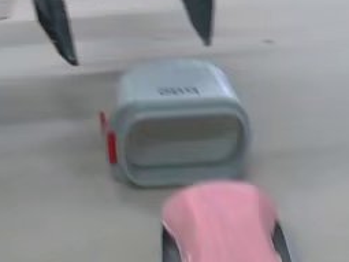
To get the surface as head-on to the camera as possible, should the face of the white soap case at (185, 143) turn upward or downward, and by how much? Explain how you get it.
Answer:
Normal (right, down, forward): (0.15, 0.25, -0.96)
Result: Turn it 16 deg up
